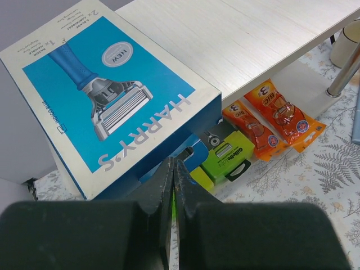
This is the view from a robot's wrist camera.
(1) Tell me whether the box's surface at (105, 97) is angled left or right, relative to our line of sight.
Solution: Left
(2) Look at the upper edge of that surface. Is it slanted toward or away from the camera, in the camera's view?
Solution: Away from the camera
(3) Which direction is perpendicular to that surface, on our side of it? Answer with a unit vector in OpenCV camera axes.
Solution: x=-0.15, y=-0.44, z=-0.88
